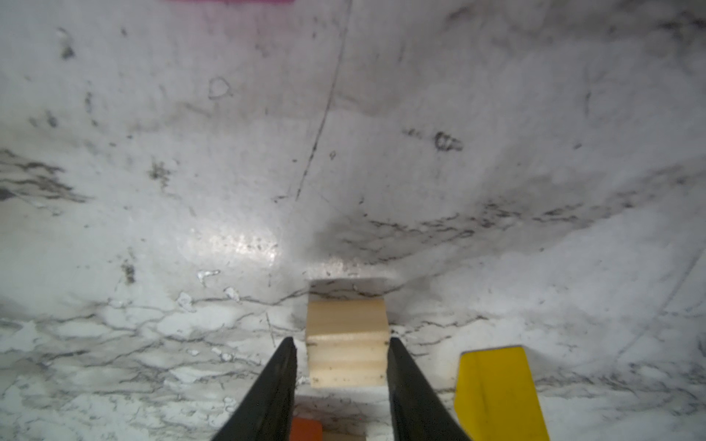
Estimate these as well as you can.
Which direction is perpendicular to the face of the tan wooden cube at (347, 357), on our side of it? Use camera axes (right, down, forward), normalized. (0.06, 0.40, -0.92)
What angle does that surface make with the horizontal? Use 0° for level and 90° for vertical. 5 deg
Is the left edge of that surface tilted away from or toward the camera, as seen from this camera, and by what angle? 3 deg toward the camera
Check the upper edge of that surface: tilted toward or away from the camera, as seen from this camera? toward the camera
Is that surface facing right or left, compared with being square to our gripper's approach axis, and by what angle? 1 deg right
